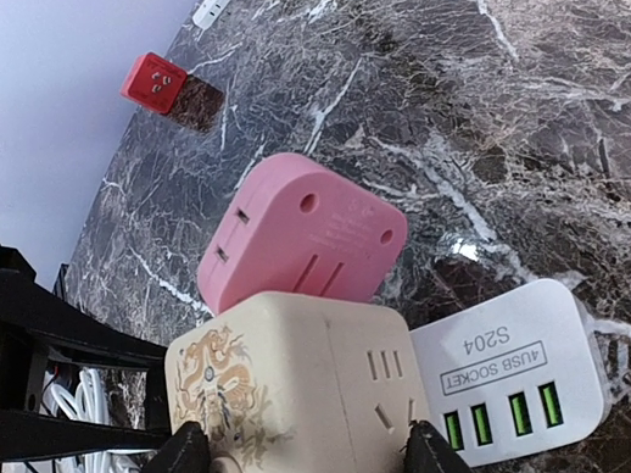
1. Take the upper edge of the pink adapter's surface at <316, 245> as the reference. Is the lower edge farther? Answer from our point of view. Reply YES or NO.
YES
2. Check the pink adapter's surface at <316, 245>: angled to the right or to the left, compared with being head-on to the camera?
right
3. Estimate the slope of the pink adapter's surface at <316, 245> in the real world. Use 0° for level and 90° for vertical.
89°
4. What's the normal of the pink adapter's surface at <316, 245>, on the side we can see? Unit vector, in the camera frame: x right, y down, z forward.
(0.52, 0.42, -0.74)
